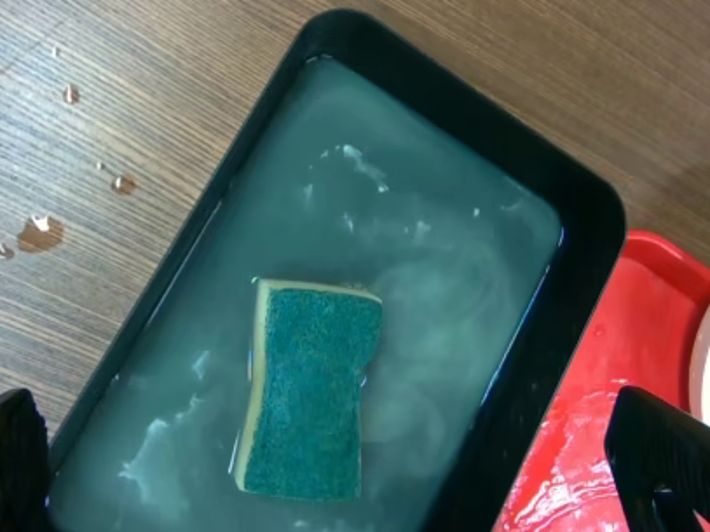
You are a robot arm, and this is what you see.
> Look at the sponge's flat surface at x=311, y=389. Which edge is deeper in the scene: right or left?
right
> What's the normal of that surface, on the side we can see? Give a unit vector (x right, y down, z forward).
[0.24, 0.02, -0.97]
